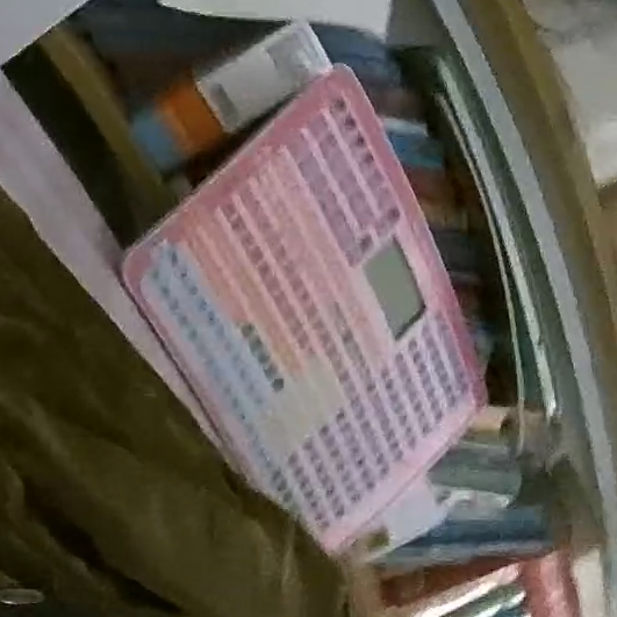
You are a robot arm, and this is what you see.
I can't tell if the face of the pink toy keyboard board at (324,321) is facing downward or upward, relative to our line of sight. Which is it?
down

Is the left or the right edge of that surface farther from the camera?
right

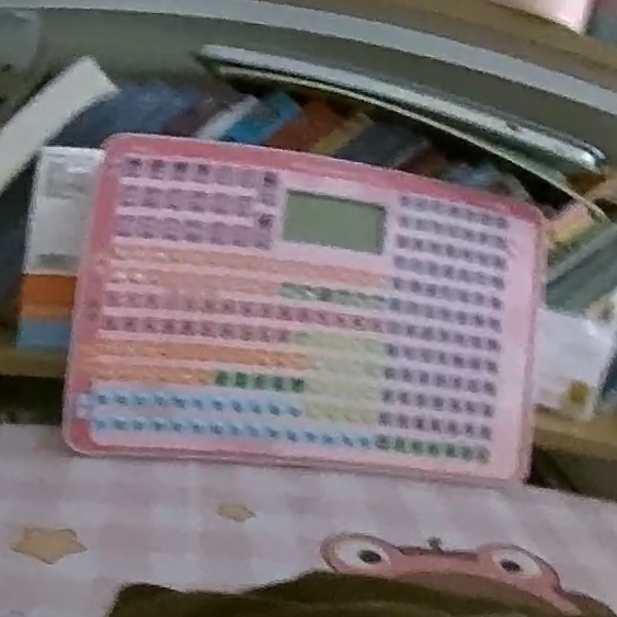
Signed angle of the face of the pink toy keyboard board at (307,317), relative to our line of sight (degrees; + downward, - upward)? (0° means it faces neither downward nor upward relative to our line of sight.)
-12

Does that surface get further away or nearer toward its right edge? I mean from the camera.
further away

